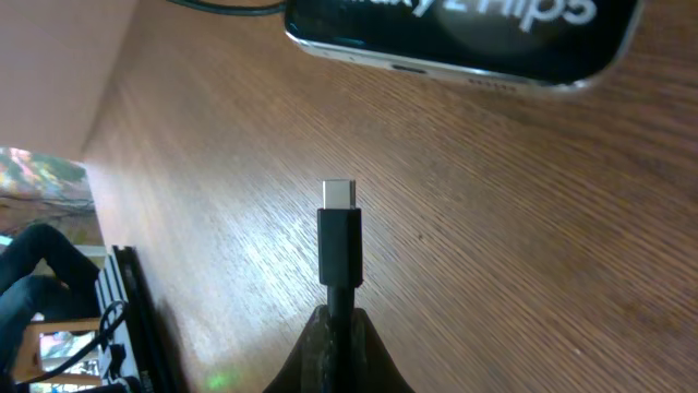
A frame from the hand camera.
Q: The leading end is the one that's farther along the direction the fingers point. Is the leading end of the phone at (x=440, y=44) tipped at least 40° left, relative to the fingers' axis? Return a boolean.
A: True
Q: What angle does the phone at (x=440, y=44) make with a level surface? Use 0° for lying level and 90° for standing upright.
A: 16°
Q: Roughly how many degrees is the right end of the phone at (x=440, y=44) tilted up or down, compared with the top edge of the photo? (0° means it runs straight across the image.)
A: Down by 5°
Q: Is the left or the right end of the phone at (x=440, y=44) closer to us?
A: The right end
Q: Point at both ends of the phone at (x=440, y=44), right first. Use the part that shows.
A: (x=624, y=60) and (x=285, y=32)
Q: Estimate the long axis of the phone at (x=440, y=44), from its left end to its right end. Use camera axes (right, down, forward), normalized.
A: (0.87, 0.26, -0.42)
